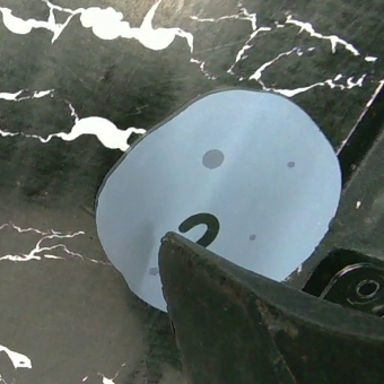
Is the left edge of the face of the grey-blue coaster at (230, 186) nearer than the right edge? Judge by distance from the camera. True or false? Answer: True
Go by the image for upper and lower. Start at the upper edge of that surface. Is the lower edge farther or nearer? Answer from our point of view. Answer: Farther
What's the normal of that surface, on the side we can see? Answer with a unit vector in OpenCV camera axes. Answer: (0.29, 0.43, -0.86)
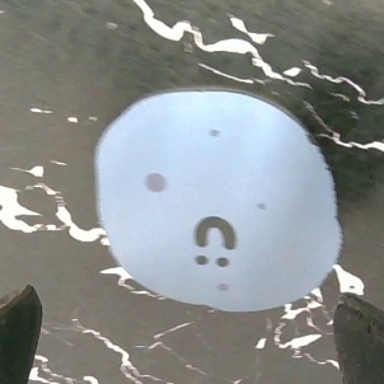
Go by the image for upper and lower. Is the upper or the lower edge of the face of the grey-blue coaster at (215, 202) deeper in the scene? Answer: Lower
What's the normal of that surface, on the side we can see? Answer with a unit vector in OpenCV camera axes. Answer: (-0.15, 0.47, -0.87)
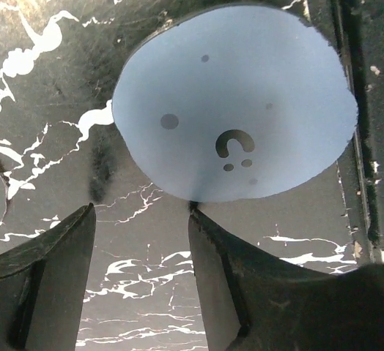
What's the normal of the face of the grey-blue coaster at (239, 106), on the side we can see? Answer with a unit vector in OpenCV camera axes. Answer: (0.01, 0.69, -0.72)
